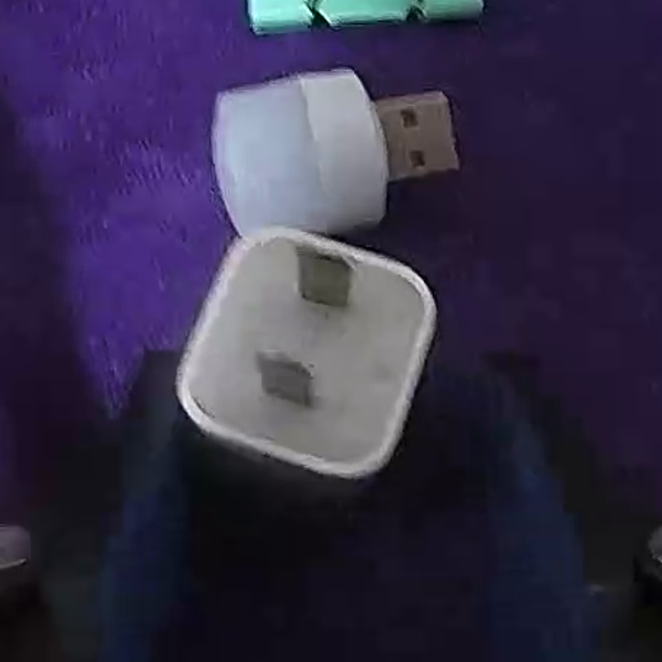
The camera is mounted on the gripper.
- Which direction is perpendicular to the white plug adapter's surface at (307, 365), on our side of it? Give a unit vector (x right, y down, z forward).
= x=0.07, y=-0.27, z=-0.96
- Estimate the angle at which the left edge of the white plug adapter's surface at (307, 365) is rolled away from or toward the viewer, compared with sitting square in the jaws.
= 4° toward
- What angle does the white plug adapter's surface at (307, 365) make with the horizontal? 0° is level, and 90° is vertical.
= 5°
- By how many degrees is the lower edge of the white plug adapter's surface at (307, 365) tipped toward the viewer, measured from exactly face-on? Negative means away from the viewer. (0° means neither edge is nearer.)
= 13
